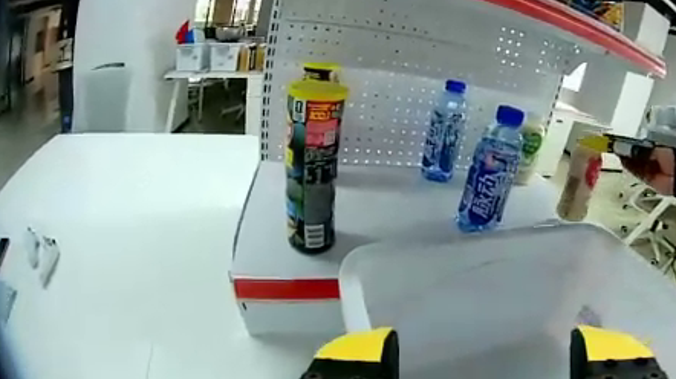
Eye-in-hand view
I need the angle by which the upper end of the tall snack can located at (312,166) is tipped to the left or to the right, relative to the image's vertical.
1° to the right.
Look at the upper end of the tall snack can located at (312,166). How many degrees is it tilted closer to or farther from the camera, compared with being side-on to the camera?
29° closer to the camera.
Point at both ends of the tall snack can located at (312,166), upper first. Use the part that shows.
(318,80) and (314,253)
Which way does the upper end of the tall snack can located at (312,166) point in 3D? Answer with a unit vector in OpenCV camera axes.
[0.04, -0.86, -0.50]
